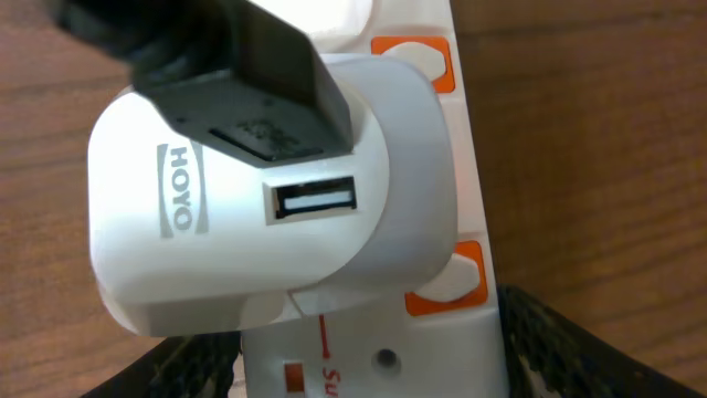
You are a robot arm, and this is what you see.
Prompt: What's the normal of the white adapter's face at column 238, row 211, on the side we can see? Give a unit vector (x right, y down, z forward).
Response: (-0.13, -0.05, -0.99)

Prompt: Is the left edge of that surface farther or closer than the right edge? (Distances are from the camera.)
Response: farther

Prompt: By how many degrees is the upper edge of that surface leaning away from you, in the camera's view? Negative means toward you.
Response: 1

